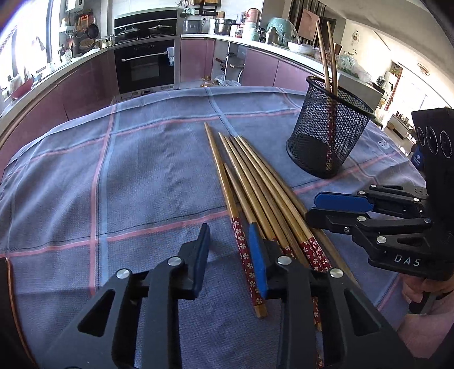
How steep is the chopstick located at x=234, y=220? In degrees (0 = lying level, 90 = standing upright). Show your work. Ends: lower x=262, y=317; upper x=207, y=121
Axis, upper to lower (right, down, forward): [0.22, 0.76, -0.61]
Up: [0.12, -0.62, -0.77]
Result: 1 degree
